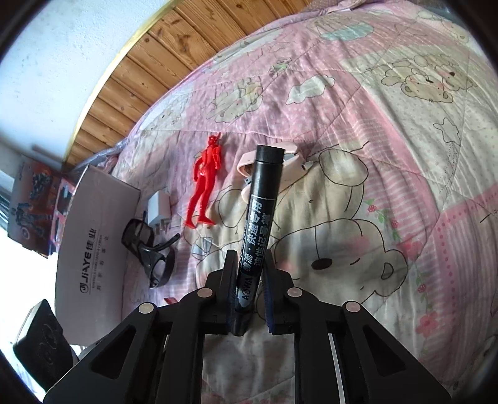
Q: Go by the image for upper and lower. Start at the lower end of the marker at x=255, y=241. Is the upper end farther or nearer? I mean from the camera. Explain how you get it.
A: Ends: upper x=270, y=145; lower x=238, y=335
Axis, lower to upper (right, down, forward): [0.12, -0.94, -0.33]
Result: nearer
